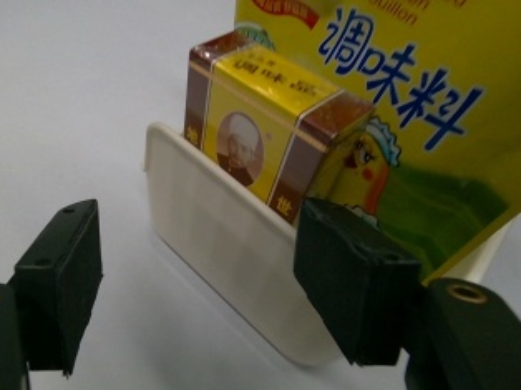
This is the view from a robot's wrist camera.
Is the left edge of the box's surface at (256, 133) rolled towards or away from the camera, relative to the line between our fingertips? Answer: away
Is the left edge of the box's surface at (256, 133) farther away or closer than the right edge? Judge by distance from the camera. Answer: farther away
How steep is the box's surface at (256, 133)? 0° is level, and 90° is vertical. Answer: 89°
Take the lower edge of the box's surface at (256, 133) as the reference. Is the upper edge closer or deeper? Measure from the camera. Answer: closer
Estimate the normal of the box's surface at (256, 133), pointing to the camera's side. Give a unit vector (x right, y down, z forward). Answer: [-0.58, 0.47, -0.67]
